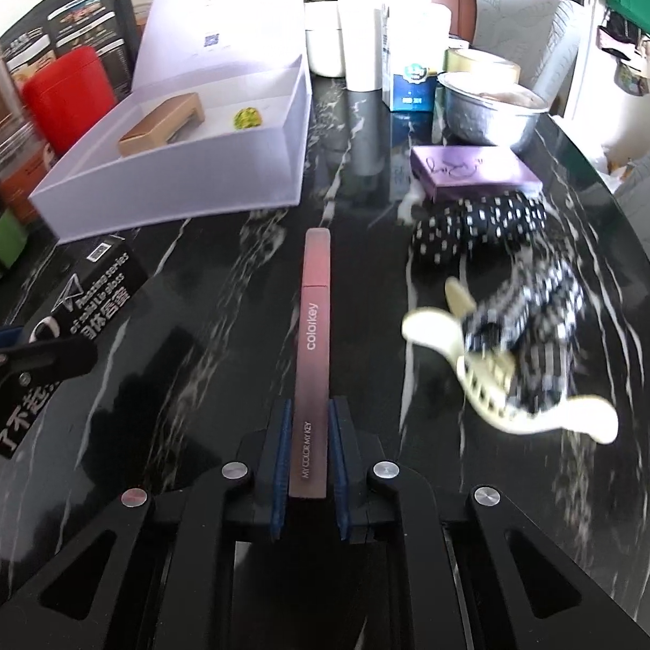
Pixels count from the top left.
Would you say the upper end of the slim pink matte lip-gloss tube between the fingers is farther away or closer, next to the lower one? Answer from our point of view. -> Farther away.
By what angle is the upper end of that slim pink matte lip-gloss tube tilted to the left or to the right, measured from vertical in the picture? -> To the right by 3 degrees.
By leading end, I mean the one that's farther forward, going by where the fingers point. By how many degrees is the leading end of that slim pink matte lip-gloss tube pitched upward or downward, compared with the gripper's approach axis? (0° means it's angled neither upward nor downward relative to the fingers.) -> Upward by 44 degrees.
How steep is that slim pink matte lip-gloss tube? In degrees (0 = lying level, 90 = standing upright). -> 1 degree.
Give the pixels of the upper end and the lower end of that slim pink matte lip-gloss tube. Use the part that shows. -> [318, 228] and [306, 498]
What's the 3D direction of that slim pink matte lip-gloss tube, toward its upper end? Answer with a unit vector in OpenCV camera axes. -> (0.02, -0.86, 0.50)
